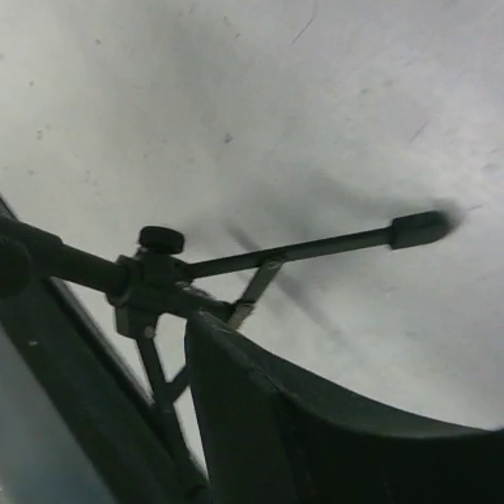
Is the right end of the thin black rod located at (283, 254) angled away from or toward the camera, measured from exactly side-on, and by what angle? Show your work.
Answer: Ends: right (392, 235); left (187, 271)
Axis, left to right (right, down, forward): (0.98, -0.19, -0.08)
Result: toward by 2°
